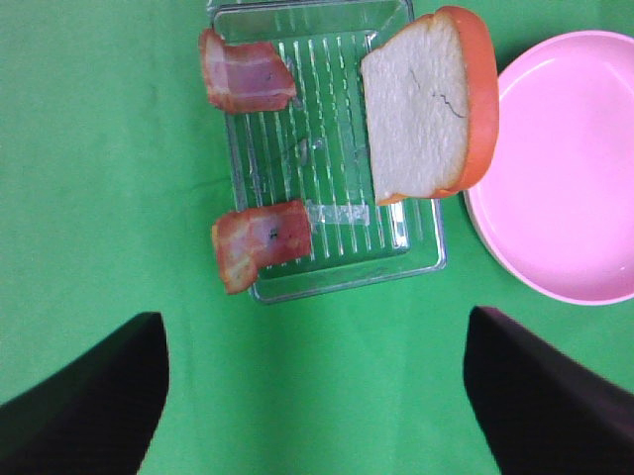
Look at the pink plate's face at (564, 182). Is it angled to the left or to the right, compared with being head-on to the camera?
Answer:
right
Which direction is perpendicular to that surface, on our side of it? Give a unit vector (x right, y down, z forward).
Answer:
x=0.22, y=0.07, z=-0.97
